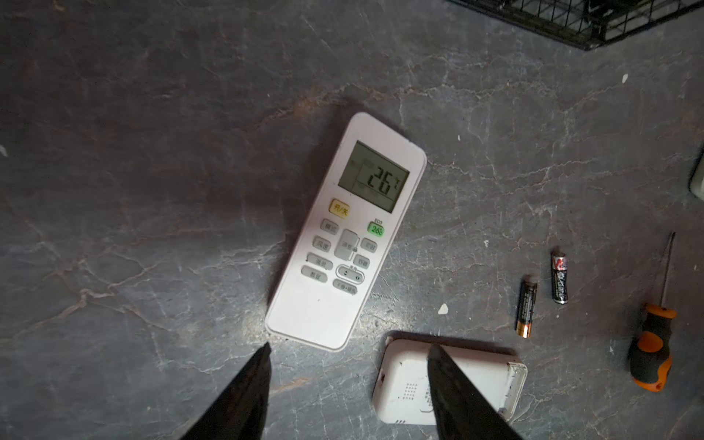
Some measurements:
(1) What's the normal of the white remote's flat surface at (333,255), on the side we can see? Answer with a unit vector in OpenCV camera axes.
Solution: (0.28, 0.15, -0.95)
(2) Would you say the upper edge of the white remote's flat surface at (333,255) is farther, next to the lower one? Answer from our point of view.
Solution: no
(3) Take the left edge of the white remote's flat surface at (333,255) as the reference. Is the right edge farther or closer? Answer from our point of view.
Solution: farther
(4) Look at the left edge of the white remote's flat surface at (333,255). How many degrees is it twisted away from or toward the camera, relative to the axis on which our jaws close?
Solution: toward the camera by 15°
